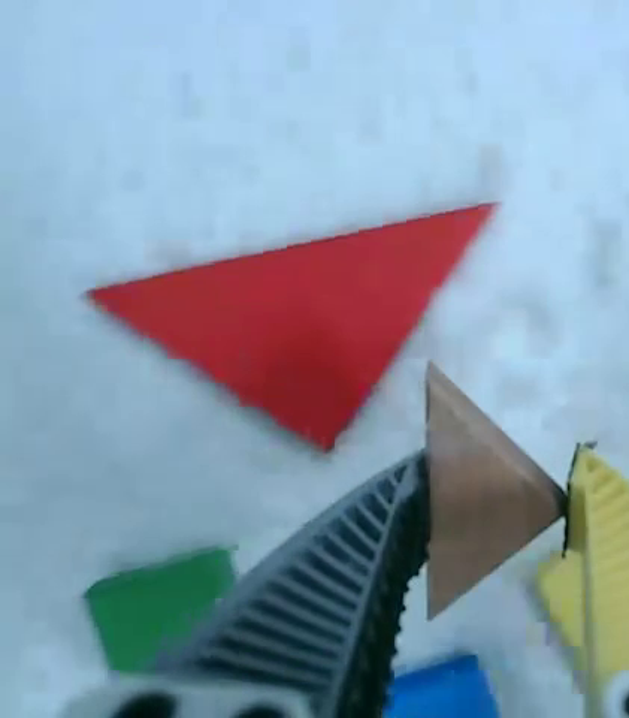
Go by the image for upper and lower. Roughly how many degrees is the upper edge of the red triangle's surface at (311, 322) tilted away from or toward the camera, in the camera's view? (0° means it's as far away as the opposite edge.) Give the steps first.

Normal (right, down, forward): x=-0.30, y=0.15, z=-0.94
Result: Toward by 6 deg

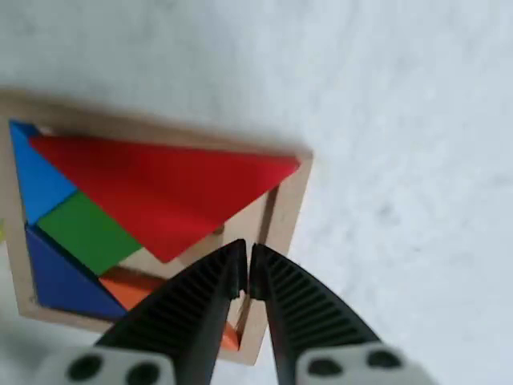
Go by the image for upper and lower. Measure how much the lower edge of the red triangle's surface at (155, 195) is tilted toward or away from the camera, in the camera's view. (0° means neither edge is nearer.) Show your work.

Normal (right, down, forward): x=-0.07, y=0.29, z=-0.96
Result: Away by 18 deg

